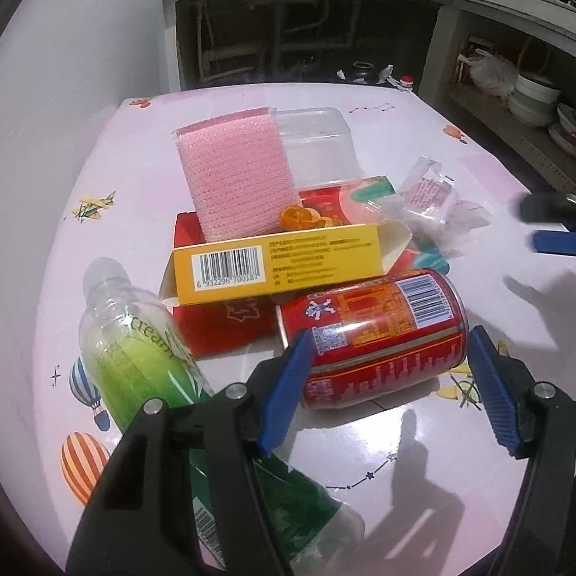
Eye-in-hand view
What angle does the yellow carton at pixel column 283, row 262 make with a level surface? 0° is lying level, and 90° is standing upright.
0°
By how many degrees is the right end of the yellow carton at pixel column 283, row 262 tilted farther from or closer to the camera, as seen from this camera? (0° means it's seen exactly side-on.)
0°
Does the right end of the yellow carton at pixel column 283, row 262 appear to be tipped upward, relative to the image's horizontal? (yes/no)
yes
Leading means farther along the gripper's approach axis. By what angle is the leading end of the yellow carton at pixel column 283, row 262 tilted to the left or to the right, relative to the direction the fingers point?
to the right by 68°
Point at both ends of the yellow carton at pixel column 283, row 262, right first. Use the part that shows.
column 412, row 242 and column 157, row 284
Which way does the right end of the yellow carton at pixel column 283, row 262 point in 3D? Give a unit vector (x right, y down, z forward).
[0.98, -0.18, 0.01]
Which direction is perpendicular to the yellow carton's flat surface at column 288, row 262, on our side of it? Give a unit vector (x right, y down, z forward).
[-0.02, -0.11, -0.99]
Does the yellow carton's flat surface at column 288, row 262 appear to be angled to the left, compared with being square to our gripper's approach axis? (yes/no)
no
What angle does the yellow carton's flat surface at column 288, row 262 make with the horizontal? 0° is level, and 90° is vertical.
27°
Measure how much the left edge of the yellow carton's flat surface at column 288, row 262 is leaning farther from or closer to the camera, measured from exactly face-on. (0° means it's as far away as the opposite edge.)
farther from the camera by 1°
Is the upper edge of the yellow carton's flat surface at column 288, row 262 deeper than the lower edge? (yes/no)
yes
